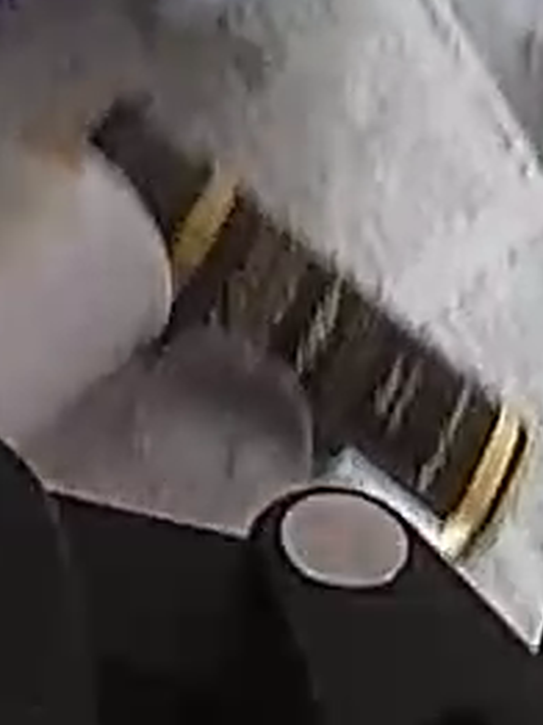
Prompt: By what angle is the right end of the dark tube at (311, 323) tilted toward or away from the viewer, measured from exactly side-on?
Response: Away from the viewer by 17°

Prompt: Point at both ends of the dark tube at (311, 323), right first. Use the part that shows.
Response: (509, 508) and (107, 136)

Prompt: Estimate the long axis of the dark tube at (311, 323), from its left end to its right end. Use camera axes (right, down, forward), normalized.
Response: [0.71, 0.64, 0.29]

